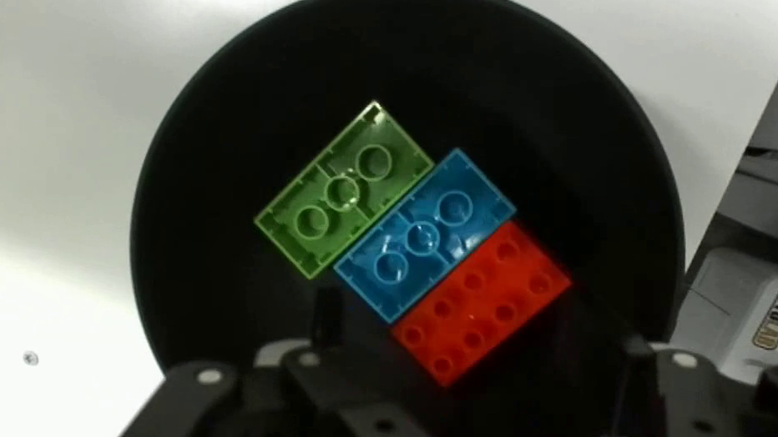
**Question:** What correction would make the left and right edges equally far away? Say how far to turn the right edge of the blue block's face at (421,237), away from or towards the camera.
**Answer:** Turn it 7 deg away from the camera

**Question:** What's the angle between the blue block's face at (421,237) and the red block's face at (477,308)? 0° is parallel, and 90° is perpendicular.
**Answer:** 1 deg

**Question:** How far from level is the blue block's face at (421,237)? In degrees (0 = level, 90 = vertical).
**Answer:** 8 deg

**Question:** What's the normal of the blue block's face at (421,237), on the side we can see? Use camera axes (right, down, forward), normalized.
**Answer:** (-0.17, 0.08, -0.98)

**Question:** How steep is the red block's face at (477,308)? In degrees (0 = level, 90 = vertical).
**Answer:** 9 deg

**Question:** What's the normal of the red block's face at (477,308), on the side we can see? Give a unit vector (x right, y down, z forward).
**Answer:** (-0.19, 0.06, -0.98)

